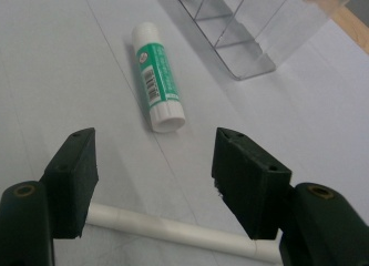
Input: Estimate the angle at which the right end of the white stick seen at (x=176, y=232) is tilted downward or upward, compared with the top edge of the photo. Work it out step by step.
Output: Ends: right (x=281, y=255); left (x=88, y=212)
Result: 12 degrees down
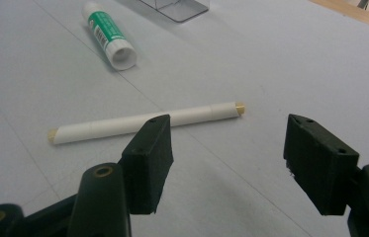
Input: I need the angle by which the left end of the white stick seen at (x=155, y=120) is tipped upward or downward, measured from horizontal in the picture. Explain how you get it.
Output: Ends: left (x=48, y=136); right (x=244, y=108)
Result: 8 degrees down
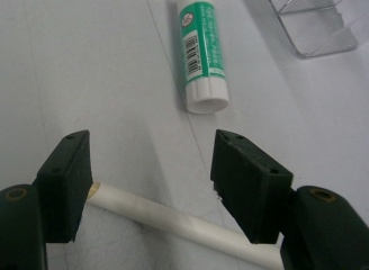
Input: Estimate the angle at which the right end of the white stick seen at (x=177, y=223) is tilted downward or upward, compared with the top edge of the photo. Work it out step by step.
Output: Ends: right (x=283, y=262); left (x=90, y=191)
Result: 20 degrees down
